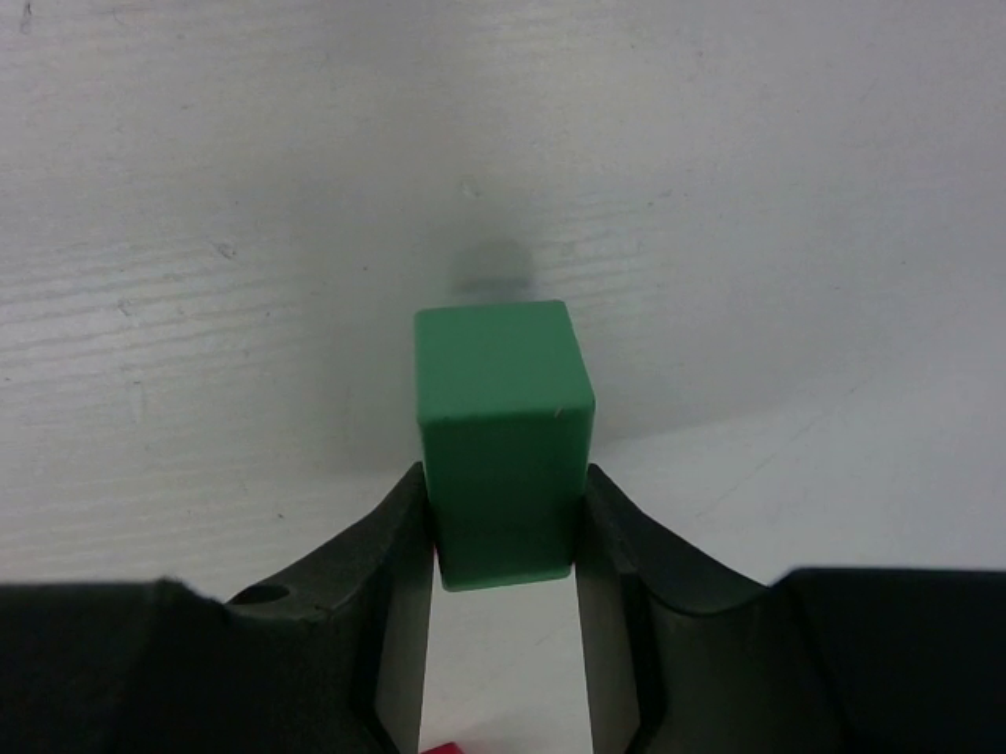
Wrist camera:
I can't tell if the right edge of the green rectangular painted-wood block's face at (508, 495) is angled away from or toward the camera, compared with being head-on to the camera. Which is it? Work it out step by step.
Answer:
Normal (right, down, forward): [0.12, 0.62, -0.78]
Result: Away
